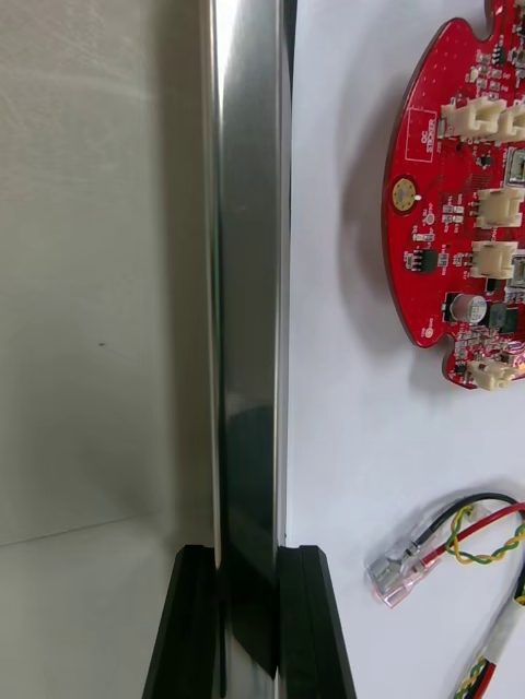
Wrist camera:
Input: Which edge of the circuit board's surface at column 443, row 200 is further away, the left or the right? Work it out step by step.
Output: Normal (right, down, forward): x=0.32, y=0.23, z=-0.92
Result: the right edge
